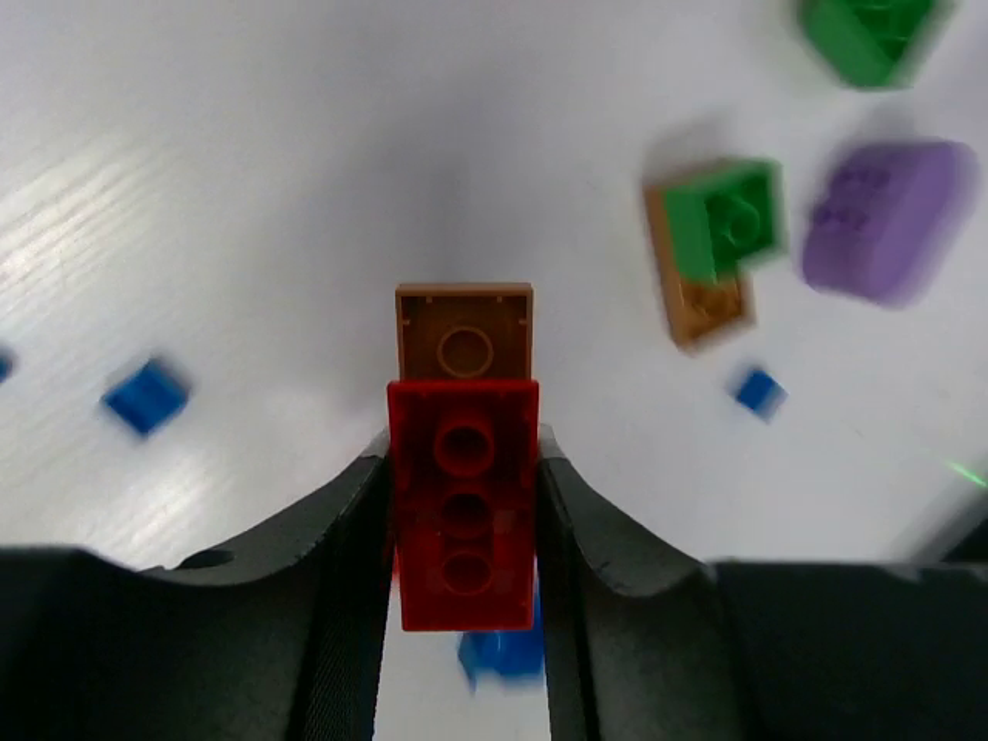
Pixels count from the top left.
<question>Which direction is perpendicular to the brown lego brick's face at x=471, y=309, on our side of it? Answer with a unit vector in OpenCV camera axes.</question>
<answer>x=-0.04, y=0.10, z=-0.99</answer>
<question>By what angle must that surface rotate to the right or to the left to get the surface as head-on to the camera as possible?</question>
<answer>Turn it right by 4 degrees</answer>
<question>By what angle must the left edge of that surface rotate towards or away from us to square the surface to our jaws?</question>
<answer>Turn it towards us by 2 degrees</answer>
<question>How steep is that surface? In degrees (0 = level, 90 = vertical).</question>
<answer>27 degrees</answer>
